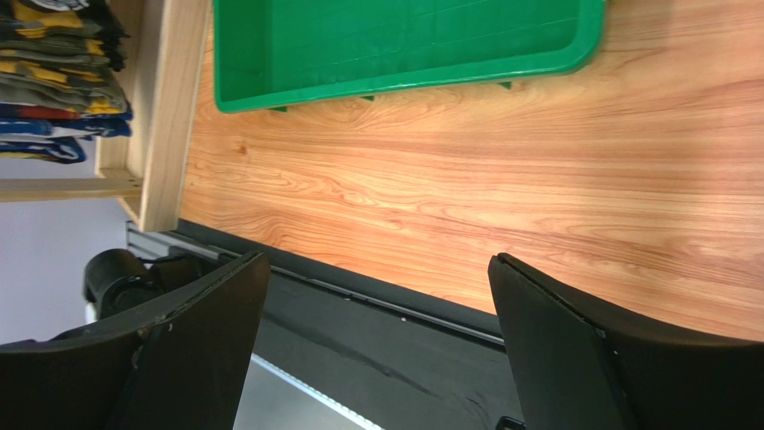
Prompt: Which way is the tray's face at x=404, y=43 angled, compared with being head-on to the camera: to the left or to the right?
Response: left

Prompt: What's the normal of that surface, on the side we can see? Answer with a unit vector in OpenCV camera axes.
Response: [-0.62, 0.08, -0.78]

